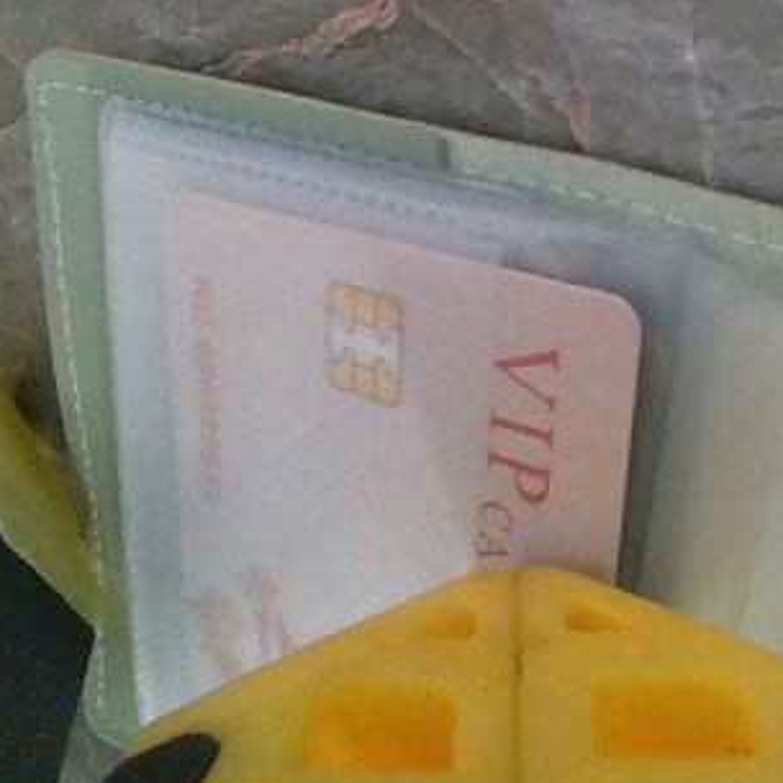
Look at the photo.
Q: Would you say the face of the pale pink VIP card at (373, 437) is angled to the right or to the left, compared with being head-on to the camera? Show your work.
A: Normal (right, down, forward): x=-0.62, y=0.32, z=-0.72
Result: To the left
